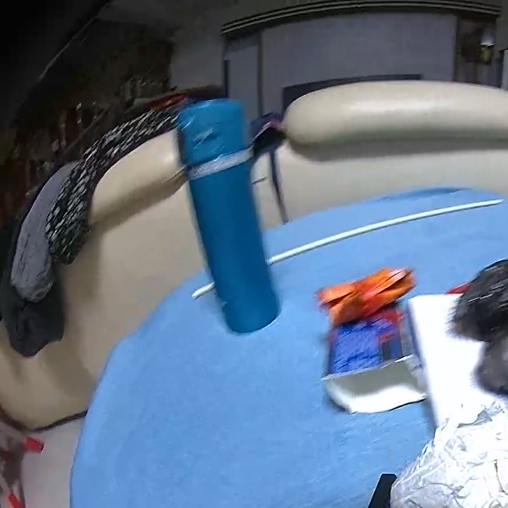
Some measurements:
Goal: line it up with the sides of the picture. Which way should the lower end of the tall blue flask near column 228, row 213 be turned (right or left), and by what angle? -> turn it left by 9 degrees
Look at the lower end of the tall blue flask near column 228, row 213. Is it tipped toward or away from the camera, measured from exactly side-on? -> away from the camera
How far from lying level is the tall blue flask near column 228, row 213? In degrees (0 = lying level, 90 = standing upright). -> 87 degrees
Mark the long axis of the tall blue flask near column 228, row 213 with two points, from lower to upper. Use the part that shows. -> column 255, row 330 and column 217, row 96
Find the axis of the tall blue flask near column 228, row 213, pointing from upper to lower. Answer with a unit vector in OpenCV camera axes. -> (0.22, 0.90, 0.37)
